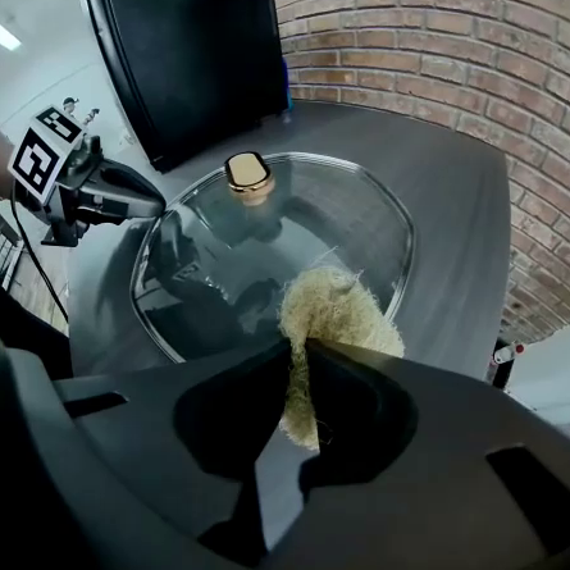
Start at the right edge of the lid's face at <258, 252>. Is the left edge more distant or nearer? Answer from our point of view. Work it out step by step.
Normal (right, down, forward): (-0.16, -0.45, -0.88)
Result: More distant
